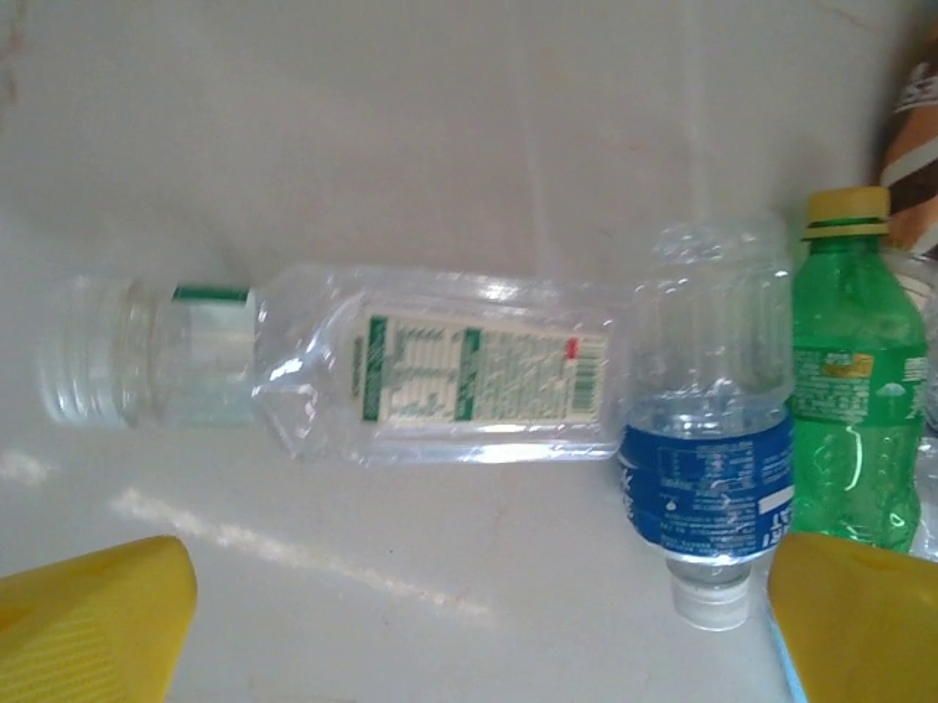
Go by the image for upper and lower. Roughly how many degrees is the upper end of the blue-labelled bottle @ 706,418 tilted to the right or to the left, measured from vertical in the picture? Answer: 2° to the right
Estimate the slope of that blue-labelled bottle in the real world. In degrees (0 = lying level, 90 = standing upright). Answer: 0°
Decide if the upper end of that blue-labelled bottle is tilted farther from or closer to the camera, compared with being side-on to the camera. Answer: Closer to the camera
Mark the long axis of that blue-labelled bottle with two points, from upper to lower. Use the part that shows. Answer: 712,220 and 698,627
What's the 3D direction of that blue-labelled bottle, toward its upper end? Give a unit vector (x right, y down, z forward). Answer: (-0.03, -0.99, -0.16)
